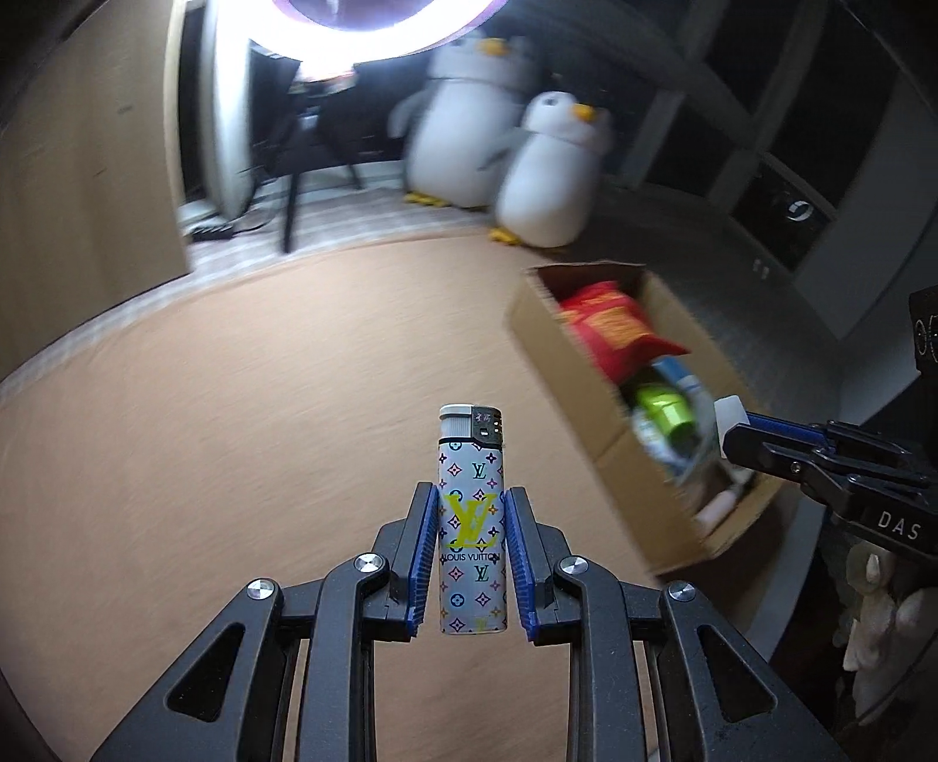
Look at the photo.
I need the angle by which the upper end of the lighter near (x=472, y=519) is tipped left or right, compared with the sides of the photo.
left by 2 deg
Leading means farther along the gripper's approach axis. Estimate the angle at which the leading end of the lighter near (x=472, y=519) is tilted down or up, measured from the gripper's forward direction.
up by 53 deg
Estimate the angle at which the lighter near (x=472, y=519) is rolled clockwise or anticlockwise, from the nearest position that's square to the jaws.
anticlockwise by 2 deg
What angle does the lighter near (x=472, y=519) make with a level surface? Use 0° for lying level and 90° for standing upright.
12 deg
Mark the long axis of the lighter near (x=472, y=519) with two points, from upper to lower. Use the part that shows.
(x=468, y=404) and (x=475, y=633)
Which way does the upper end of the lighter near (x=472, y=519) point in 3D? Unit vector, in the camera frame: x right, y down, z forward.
(-0.03, -0.91, 0.42)
